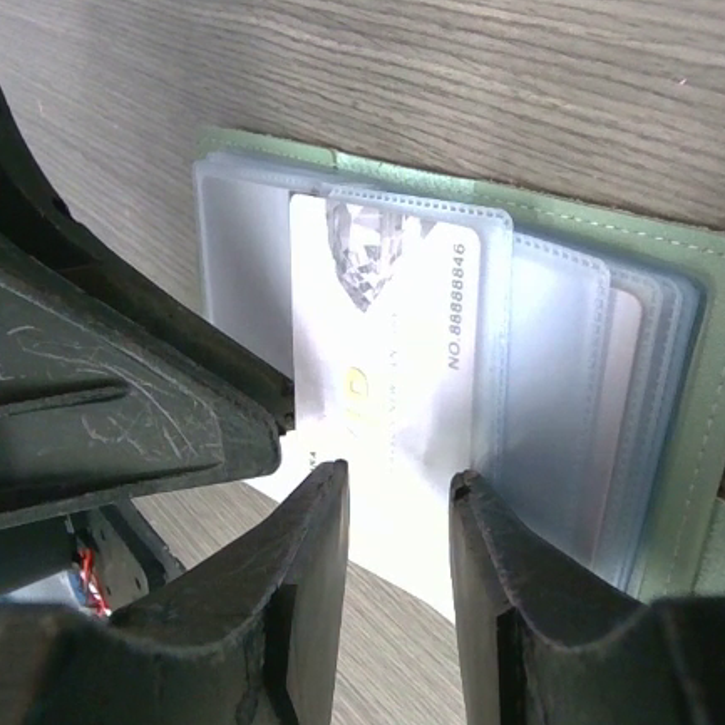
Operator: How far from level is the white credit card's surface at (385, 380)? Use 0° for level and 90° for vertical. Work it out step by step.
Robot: Normal (right, down, forward): x=-0.68, y=0.26, z=-0.69
Up: x=-0.77, y=0.24, z=-0.59
Result: 8°
